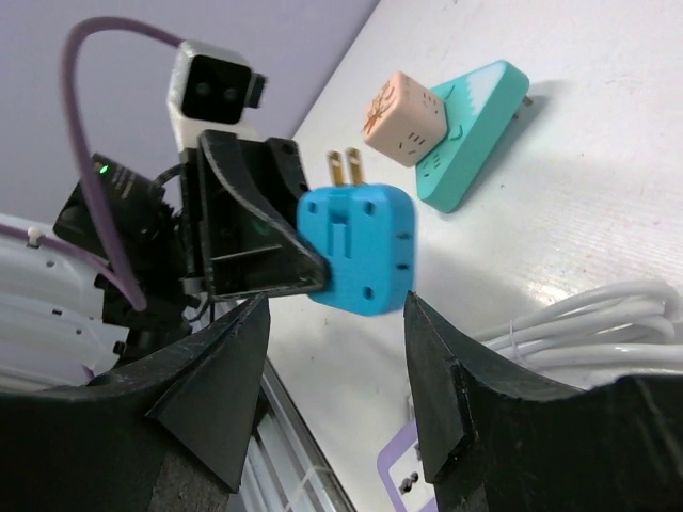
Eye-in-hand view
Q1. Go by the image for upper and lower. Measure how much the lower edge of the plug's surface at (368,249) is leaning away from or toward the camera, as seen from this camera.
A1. 3 degrees away

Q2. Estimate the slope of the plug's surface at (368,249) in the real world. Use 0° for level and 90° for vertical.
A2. 29 degrees

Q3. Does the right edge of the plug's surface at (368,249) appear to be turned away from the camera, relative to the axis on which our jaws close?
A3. No

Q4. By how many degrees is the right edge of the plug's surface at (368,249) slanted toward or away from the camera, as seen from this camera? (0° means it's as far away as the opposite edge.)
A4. 45 degrees toward

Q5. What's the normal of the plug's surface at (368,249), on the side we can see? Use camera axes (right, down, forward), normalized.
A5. [-0.75, 0.05, -0.66]

